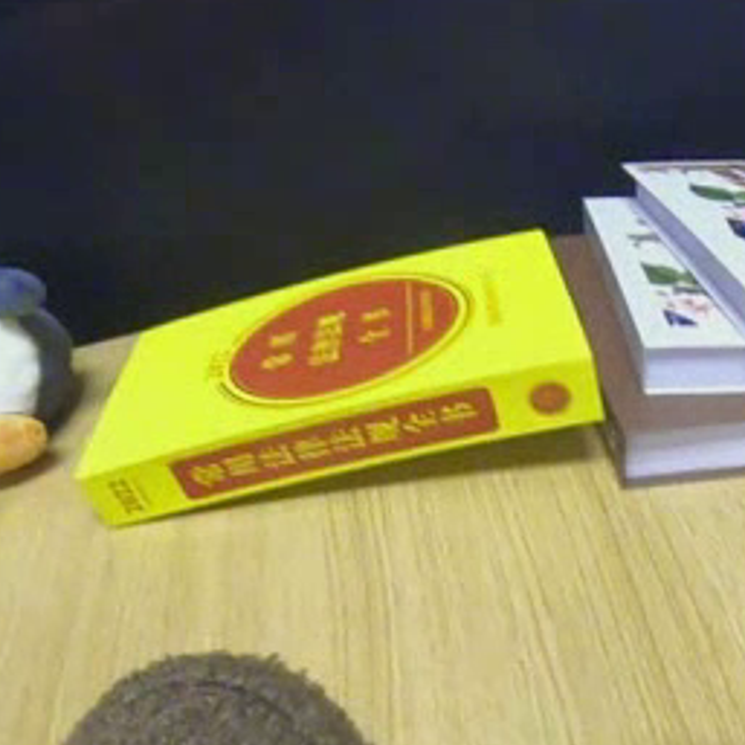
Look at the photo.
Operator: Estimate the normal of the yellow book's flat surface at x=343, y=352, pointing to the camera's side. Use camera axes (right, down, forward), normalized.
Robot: [-0.29, -0.82, -0.50]
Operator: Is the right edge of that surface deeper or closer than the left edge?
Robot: Closer
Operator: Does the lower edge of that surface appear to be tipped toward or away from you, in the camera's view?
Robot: Toward me
